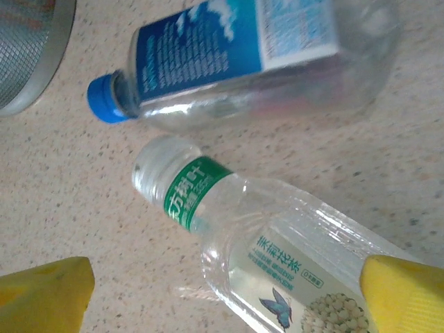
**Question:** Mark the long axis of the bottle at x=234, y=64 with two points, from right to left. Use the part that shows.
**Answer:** x=400, y=32 and x=86, y=94

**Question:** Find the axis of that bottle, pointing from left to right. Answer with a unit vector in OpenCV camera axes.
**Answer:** [0.92, -0.04, -0.40]

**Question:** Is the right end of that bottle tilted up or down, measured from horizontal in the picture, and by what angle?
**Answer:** 11 degrees up

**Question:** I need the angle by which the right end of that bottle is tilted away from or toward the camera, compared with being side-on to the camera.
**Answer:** 24 degrees toward the camera

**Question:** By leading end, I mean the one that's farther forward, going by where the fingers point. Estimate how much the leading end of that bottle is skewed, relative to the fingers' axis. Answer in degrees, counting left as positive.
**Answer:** 70

